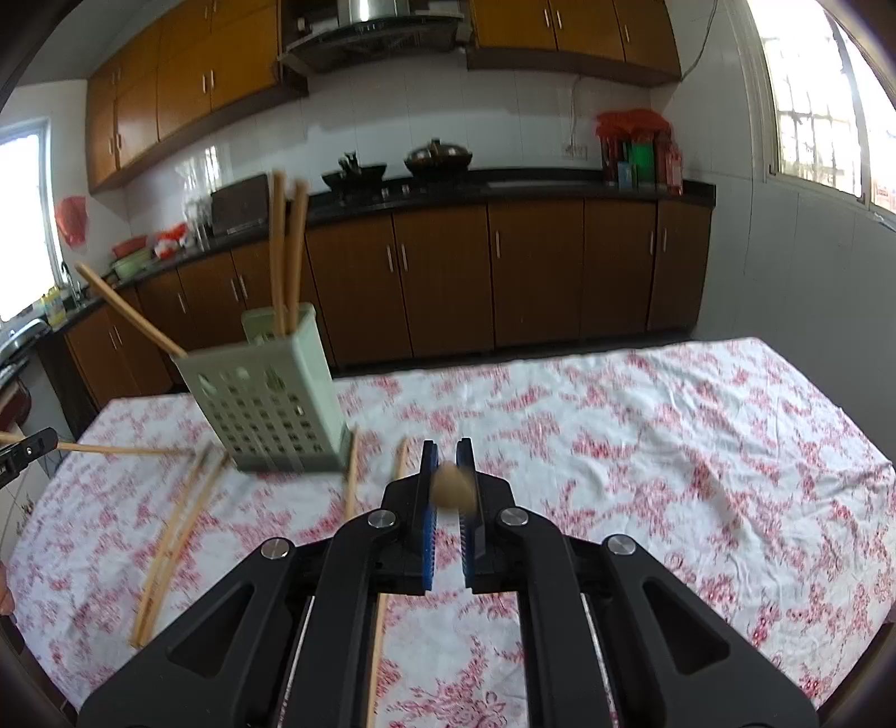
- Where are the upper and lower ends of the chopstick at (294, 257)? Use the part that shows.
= (302, 180) and (291, 334)
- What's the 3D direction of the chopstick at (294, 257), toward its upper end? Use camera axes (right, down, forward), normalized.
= x=0.32, y=-0.65, z=-0.69
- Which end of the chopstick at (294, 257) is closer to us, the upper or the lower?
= Upper.
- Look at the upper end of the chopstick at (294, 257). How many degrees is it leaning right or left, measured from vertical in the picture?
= Right by 4°.
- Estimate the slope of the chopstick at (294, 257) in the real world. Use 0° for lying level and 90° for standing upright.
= 62°.
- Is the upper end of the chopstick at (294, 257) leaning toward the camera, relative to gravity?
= Yes.
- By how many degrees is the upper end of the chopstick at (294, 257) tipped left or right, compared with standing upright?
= Right by 15°.
